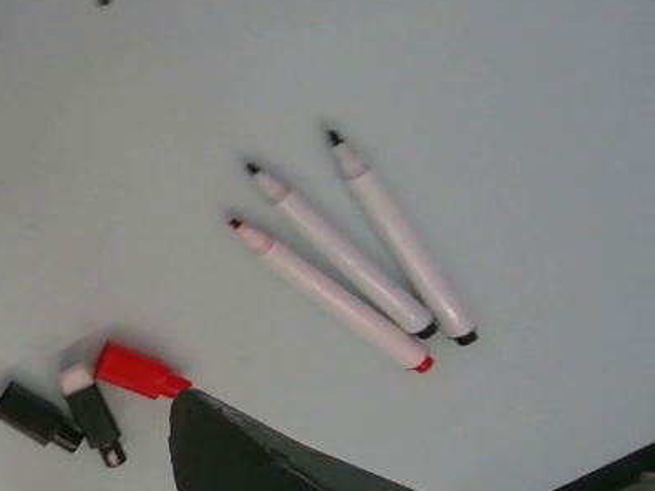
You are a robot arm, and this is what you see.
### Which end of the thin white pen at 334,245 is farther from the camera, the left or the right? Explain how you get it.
Ends: right 429,335; left 246,162
Axis, left to right (right, down, forward): x=0.65, y=0.68, z=0.34
Result: the right end

